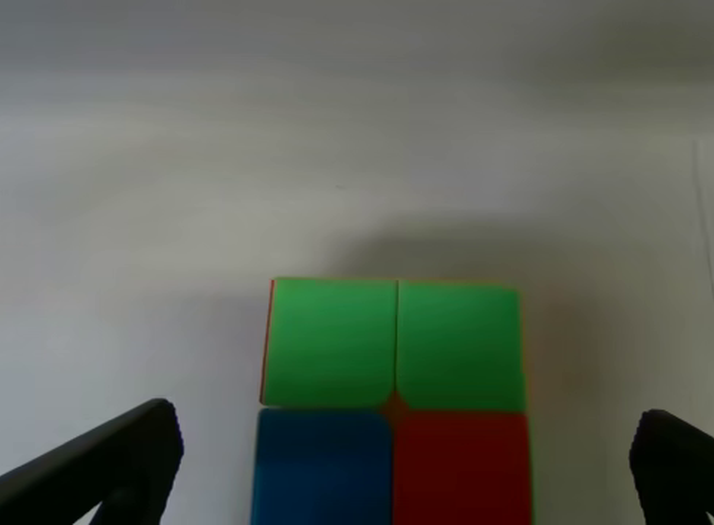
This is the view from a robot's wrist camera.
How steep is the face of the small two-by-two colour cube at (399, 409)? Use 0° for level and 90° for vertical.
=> 2 degrees
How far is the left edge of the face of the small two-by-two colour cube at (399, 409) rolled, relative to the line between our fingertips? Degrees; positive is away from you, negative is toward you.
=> -2
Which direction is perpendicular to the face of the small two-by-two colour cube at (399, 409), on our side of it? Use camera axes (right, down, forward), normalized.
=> x=-0.06, y=-0.28, z=-0.96
